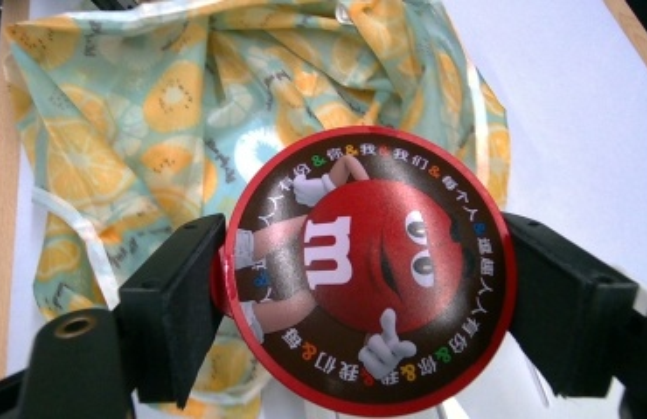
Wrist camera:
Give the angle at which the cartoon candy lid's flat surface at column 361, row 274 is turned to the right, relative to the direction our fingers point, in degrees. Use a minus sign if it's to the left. 1
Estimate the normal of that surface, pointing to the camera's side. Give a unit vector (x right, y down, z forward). (0.02, -0.20, -0.98)
